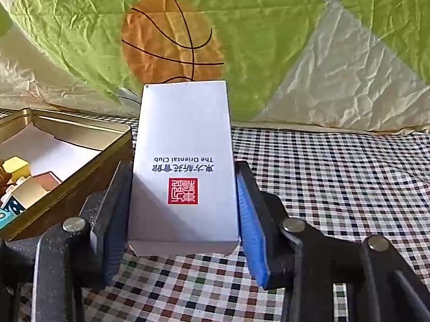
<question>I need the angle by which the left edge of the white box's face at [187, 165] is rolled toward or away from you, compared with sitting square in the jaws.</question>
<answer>4 degrees away from me.</answer>
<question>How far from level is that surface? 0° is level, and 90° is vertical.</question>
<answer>31 degrees.</answer>
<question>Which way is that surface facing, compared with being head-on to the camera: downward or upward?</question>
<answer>Upward.</answer>
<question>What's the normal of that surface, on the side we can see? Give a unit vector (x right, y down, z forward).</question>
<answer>(0.02, -0.47, -0.88)</answer>
